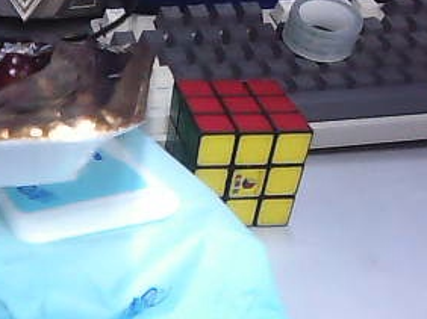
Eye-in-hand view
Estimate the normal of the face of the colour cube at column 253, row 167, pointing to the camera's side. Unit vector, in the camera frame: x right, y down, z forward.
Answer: [0.20, 0.54, -0.82]
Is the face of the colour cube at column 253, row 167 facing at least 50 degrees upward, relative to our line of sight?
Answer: no
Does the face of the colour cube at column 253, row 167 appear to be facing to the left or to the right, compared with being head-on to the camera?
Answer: right
